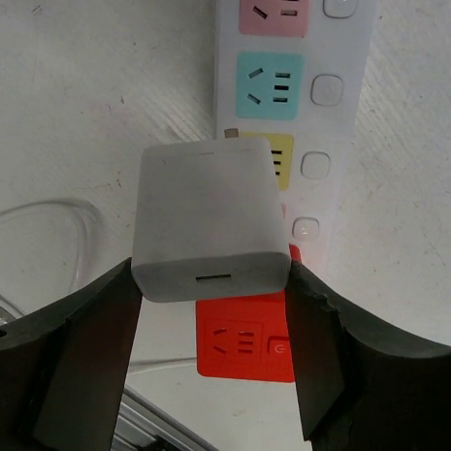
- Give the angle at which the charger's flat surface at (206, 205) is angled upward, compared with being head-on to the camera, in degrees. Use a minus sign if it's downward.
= 37
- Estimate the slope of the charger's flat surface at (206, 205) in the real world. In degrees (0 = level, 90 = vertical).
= 62 degrees
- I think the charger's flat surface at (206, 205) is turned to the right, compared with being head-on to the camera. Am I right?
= no
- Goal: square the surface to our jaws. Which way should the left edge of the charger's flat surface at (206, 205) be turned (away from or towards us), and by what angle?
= turn it towards us by 5 degrees
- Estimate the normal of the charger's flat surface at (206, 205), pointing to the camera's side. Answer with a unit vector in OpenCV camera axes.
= (-0.09, -0.56, -0.83)
